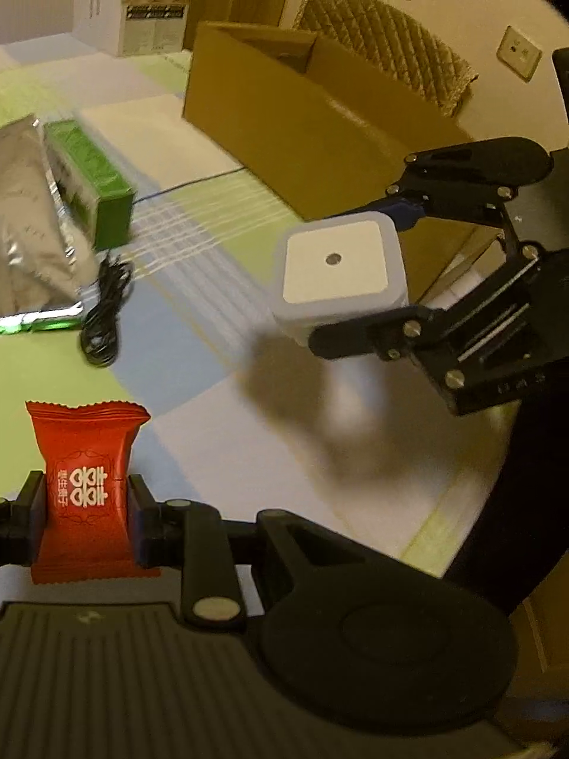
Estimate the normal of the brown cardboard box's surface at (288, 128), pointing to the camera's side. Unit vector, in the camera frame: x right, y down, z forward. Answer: x=-0.70, y=0.42, z=-0.57
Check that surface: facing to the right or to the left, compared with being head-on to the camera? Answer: left
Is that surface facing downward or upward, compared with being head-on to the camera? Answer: down
